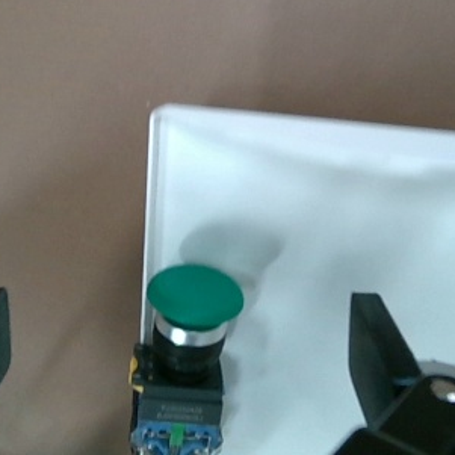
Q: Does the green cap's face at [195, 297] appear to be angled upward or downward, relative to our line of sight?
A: Up
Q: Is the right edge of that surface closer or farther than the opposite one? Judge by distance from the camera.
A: Farther
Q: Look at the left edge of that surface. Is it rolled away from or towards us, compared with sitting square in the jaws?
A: Towards
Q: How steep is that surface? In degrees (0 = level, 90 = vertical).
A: 68 degrees
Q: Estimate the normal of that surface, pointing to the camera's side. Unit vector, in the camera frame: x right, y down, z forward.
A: x=0.23, y=-0.65, z=-0.73
